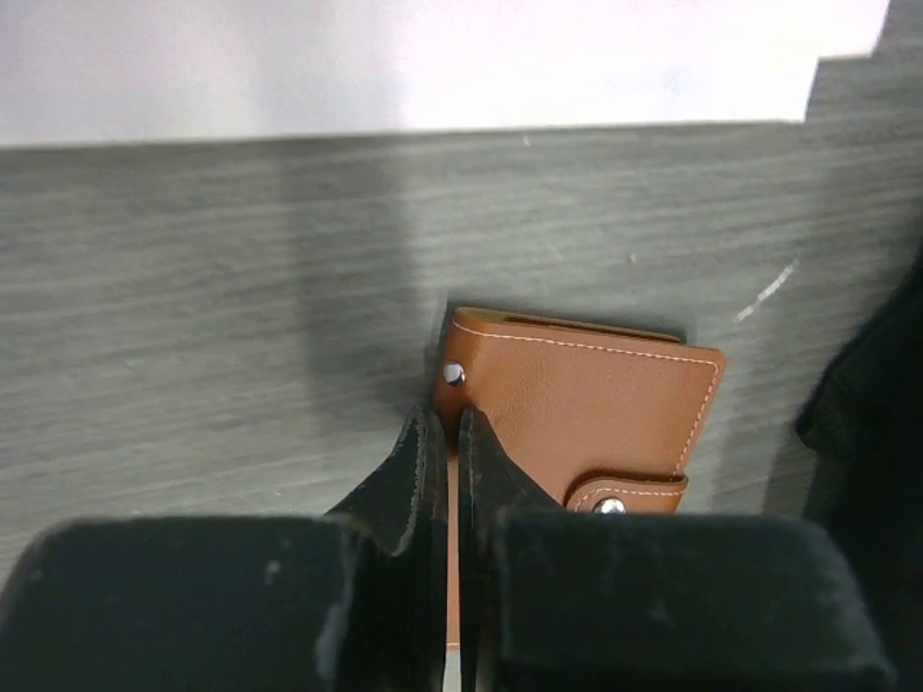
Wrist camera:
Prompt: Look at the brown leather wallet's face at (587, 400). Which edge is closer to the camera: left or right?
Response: The left edge.

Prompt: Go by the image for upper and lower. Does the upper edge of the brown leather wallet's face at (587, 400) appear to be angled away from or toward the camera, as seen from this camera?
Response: Toward.

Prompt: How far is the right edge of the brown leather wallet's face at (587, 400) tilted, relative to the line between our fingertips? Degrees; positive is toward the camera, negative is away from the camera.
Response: -11

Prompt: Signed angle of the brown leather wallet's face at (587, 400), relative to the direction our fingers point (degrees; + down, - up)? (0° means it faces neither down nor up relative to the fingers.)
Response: -30

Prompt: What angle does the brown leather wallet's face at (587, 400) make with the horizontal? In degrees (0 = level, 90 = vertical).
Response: 6 degrees.

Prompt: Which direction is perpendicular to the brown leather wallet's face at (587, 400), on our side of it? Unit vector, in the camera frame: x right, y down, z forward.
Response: (0.20, 0.33, -0.92)

